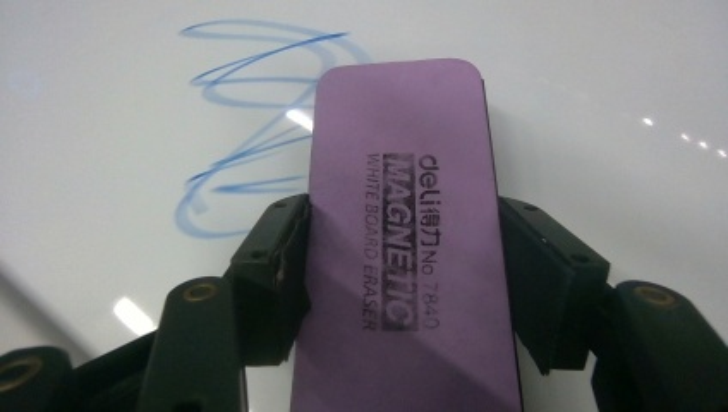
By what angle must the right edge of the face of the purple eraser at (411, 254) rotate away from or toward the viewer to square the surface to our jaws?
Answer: turn it 7° away from the viewer
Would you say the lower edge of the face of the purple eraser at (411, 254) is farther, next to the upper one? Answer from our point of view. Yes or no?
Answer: no
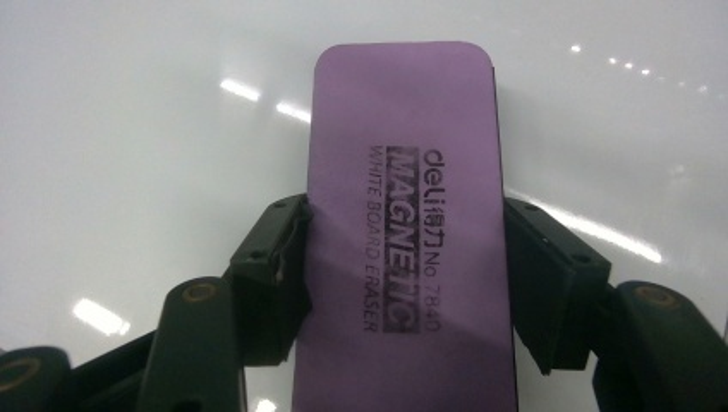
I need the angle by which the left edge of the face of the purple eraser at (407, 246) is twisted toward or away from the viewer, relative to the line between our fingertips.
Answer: 5° away
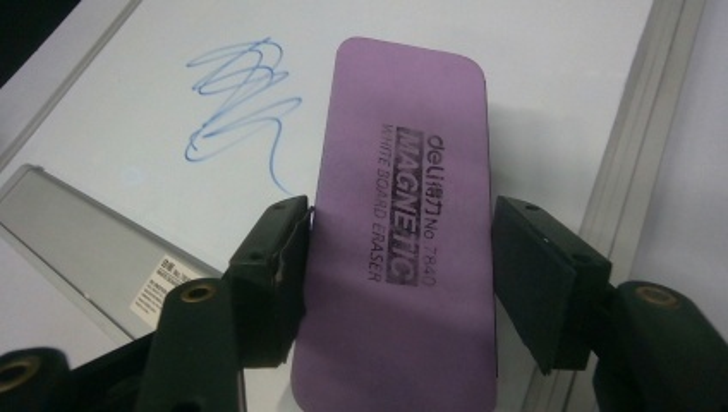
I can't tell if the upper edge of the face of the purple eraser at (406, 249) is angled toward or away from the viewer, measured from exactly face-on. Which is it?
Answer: away
